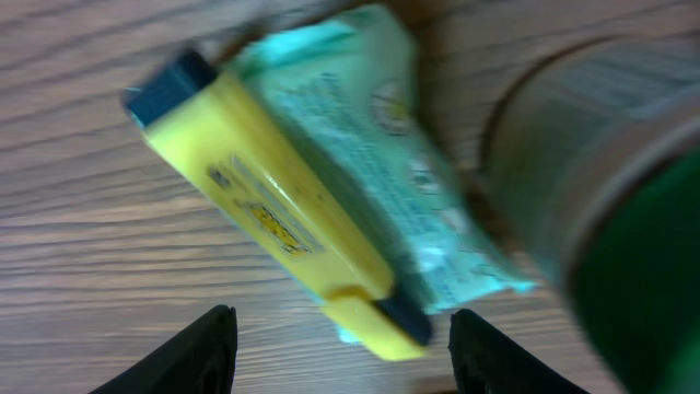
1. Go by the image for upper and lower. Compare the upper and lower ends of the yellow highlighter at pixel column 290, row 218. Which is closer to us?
upper
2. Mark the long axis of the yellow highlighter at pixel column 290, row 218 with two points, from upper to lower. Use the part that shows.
column 152, row 70 and column 421, row 357
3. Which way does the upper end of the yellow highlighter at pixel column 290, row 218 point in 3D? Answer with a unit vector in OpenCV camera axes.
(-0.60, -0.72, -0.34)
